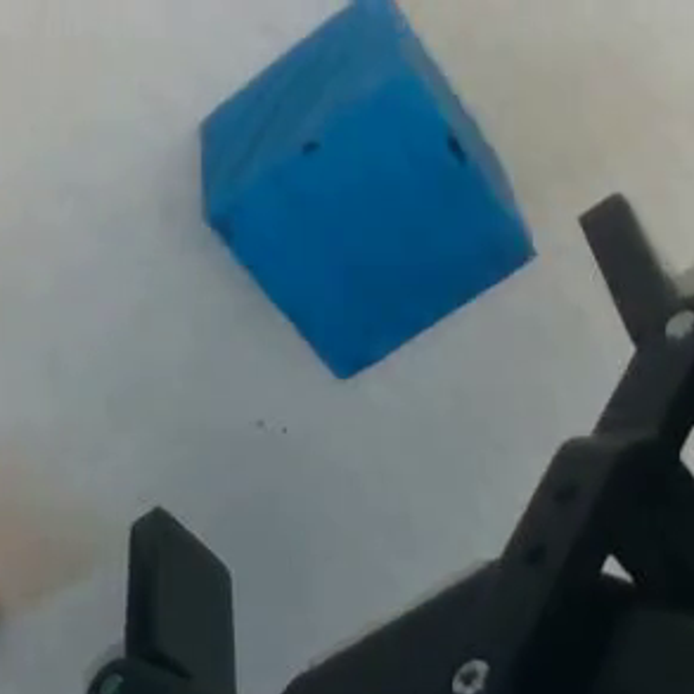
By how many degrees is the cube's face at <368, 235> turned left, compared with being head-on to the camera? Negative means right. -4
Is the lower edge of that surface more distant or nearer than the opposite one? More distant.
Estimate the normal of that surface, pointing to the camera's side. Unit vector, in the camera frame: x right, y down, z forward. x=0.05, y=0.47, z=-0.88
